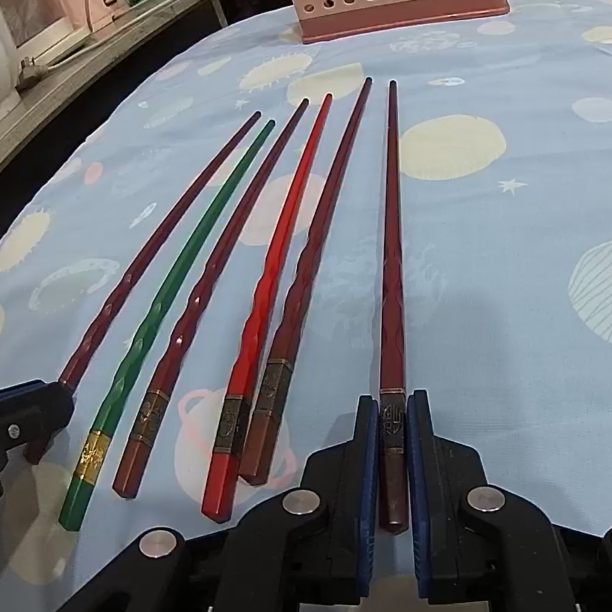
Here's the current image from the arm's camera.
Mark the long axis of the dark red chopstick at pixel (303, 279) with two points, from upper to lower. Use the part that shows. (370, 78) and (250, 484)
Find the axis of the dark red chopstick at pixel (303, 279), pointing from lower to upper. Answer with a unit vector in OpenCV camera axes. x=0.22, y=-0.79, z=0.57
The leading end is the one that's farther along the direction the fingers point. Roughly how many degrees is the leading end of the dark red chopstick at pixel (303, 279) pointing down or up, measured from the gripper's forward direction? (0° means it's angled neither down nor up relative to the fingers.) Up by 37°.
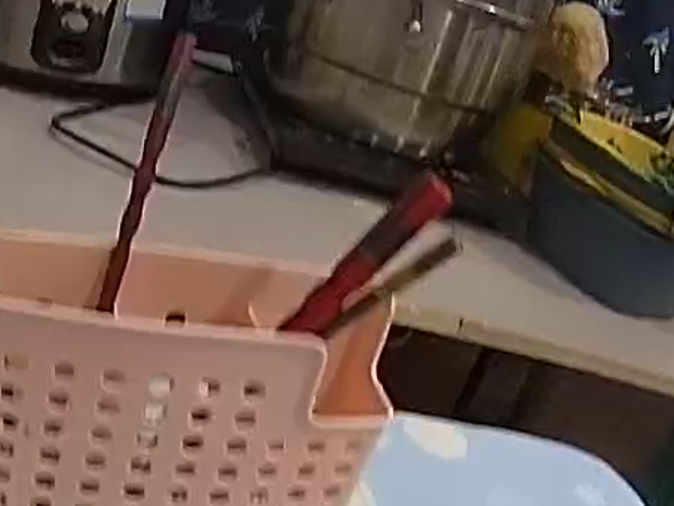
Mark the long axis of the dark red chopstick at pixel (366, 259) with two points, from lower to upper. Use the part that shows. (290, 339) and (442, 179)
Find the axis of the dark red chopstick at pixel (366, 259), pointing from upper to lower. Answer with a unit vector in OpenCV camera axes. x=-0.66, y=0.70, z=0.26
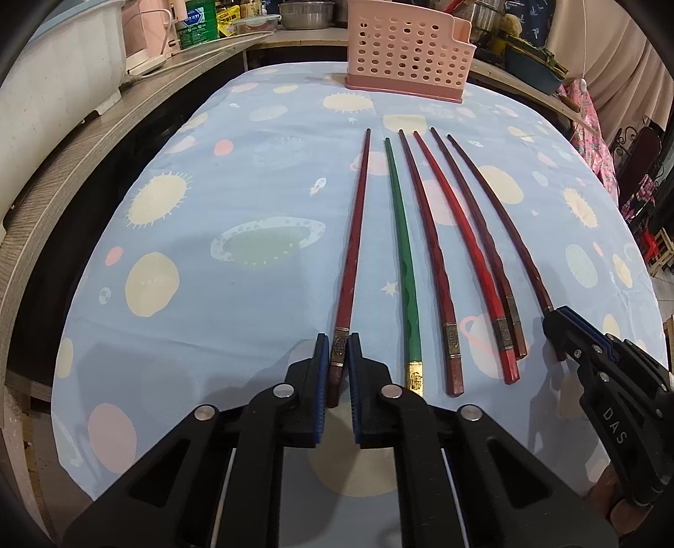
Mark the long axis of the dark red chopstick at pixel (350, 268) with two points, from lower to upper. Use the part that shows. (329, 407) and (368, 128)
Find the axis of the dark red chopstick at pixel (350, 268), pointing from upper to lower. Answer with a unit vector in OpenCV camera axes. x=-0.14, y=0.86, z=-0.49
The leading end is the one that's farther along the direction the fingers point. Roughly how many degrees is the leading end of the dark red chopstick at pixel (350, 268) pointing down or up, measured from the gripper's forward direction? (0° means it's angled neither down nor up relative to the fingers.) Up by 45°.
